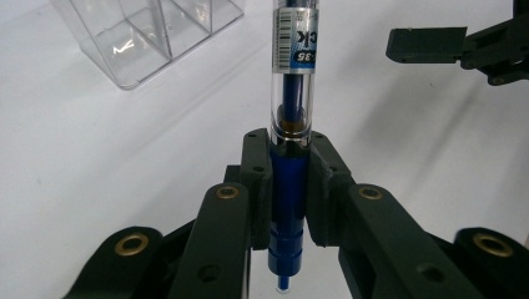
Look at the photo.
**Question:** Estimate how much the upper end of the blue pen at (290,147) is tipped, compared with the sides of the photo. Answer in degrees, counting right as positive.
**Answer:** 3

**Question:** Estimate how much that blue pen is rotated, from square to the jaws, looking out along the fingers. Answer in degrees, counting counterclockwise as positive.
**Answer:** -2

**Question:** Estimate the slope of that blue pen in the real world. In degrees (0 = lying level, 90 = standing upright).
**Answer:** 32 degrees

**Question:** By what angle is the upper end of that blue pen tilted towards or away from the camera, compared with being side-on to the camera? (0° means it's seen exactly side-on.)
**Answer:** towards by 12 degrees

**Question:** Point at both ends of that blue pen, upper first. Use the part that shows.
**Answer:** (296,0) and (283,292)

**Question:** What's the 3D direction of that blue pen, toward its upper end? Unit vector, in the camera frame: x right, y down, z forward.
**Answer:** [0.03, -0.98, -0.18]

